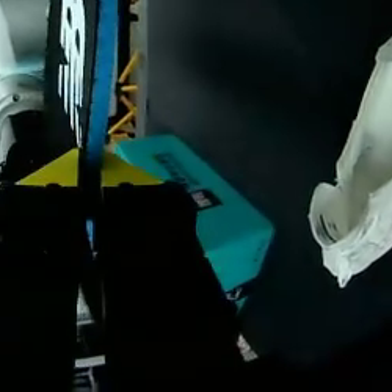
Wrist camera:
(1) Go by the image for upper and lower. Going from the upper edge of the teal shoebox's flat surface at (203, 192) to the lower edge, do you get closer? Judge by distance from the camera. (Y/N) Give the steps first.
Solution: Normal (right, down, forward): (0.11, -0.80, -0.59)
Result: Y
